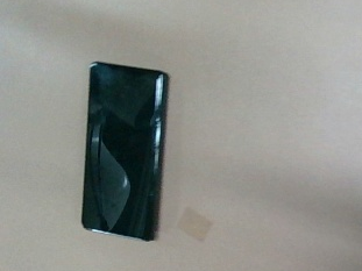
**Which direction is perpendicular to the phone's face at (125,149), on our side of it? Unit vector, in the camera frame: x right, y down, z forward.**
[-0.46, -0.01, -0.89]

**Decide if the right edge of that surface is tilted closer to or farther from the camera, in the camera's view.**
Closer

